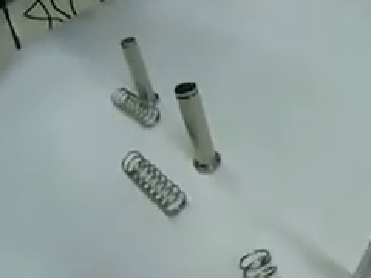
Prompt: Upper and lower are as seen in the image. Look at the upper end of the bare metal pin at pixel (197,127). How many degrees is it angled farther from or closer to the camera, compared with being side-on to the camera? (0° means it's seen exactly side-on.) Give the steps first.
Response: Ends: upper (183,83); lower (211,172)
Axis, lower to upper (right, down, forward): x=-0.26, y=-0.70, z=-0.66
Result: 41° closer to the camera.

